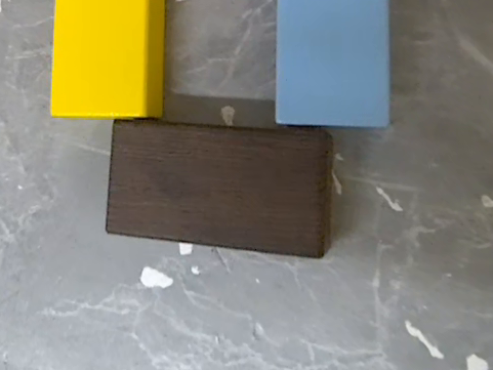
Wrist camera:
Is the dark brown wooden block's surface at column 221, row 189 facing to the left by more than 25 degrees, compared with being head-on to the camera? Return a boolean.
false

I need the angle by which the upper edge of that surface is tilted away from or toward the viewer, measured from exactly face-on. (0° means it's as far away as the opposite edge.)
3 degrees toward the viewer

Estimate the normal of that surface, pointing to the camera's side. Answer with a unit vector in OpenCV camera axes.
x=-0.19, y=0.05, z=-0.98

